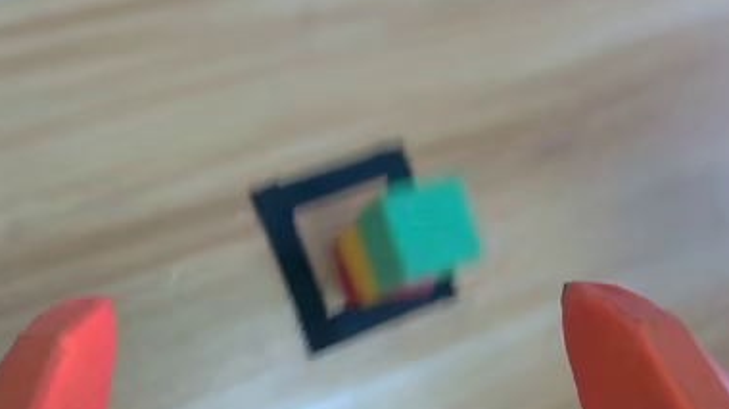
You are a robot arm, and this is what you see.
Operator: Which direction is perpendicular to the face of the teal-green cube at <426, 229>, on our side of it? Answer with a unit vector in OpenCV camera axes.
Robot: [0.25, -0.15, -0.96]
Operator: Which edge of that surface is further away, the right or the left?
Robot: the right edge
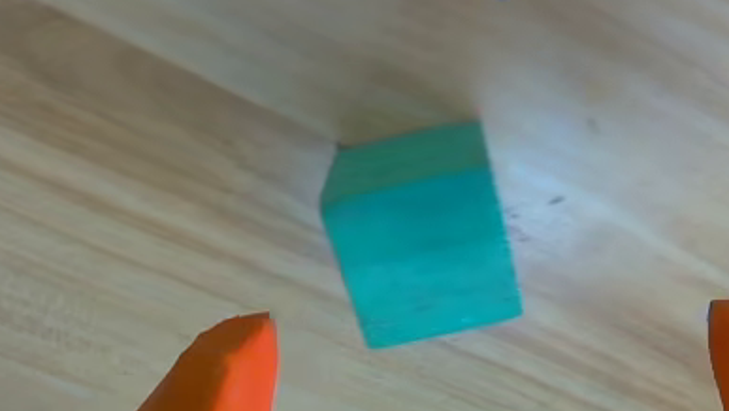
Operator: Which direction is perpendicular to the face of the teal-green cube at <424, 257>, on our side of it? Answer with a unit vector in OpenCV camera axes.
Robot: [-0.06, 0.36, -0.93]
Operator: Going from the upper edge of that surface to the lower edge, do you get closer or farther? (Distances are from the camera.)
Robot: farther
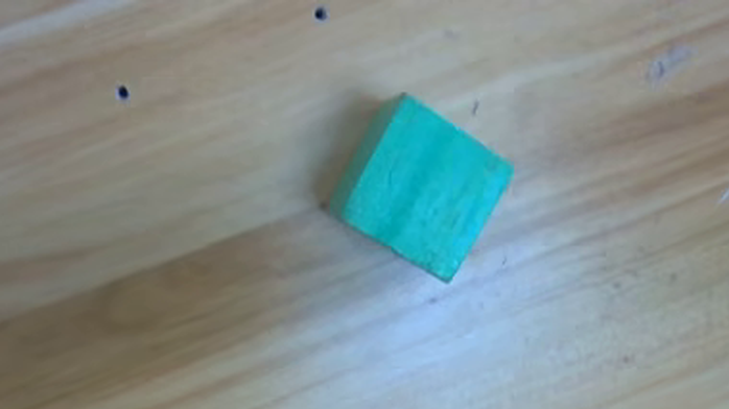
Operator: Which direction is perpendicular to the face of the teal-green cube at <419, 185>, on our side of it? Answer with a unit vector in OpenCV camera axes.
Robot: [0.15, 0.02, -0.99]
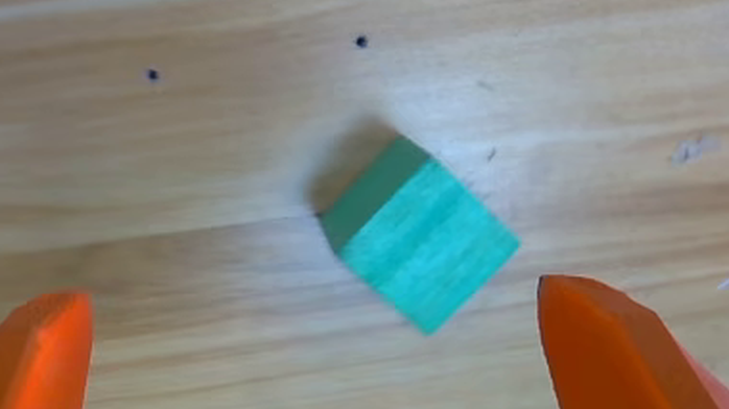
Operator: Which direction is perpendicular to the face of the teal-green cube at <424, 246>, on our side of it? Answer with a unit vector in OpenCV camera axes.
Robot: [0.18, 0.23, -0.96]
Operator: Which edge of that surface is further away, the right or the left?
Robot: the right edge
